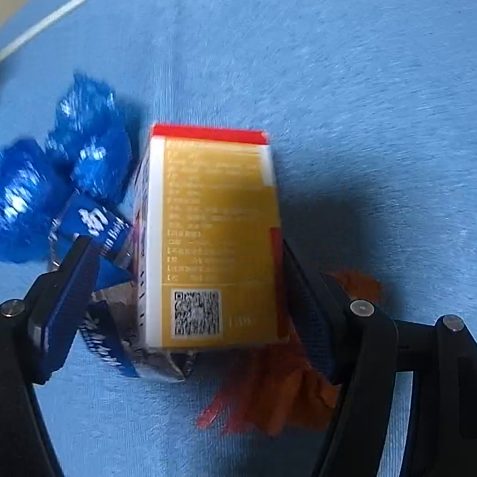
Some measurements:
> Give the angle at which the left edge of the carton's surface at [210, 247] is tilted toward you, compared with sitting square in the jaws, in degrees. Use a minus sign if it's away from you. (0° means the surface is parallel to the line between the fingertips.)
8
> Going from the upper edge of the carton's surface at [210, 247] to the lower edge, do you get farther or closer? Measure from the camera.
closer
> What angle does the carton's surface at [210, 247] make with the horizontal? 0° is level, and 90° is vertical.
29°
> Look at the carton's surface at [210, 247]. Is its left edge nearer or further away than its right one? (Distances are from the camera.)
nearer
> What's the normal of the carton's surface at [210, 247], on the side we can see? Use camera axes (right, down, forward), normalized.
[0.28, -0.27, -0.92]
